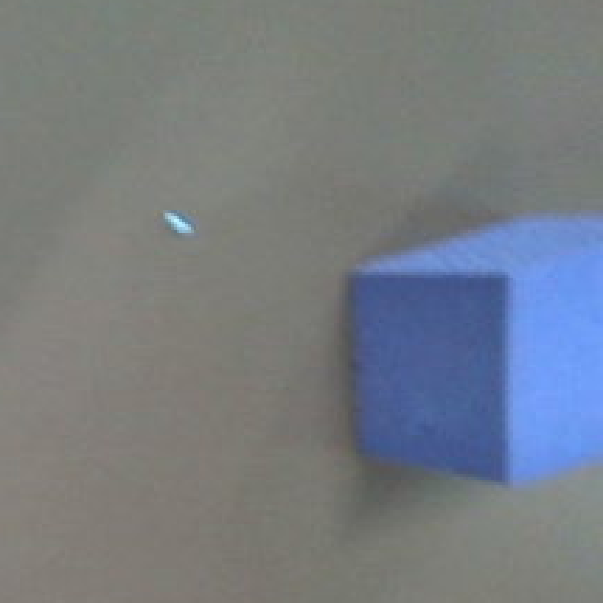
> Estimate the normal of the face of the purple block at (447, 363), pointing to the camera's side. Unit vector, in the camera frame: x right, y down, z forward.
x=-0.78, y=0.21, z=-0.59
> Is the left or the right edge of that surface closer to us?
the right edge
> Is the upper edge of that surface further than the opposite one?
no
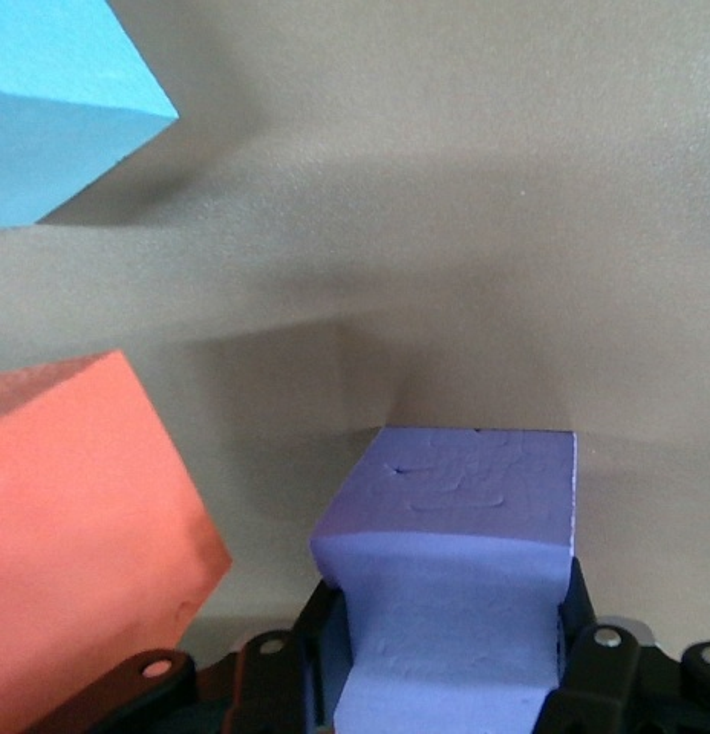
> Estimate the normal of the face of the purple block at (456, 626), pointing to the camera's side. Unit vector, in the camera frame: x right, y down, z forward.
x=-0.31, y=0.29, z=-0.90
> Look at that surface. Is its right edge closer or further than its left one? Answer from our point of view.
closer
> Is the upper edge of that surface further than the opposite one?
no
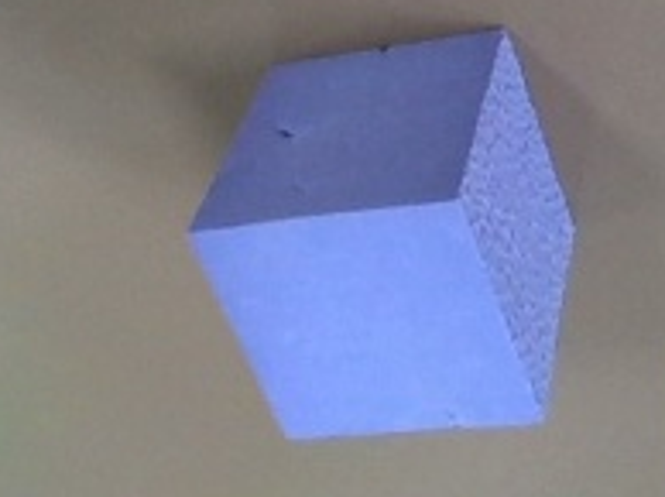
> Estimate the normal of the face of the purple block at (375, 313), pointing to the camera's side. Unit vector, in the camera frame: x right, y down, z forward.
x=-0.24, y=0.66, z=-0.71
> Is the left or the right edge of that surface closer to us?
the right edge
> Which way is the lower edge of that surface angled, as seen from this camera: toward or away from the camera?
away from the camera
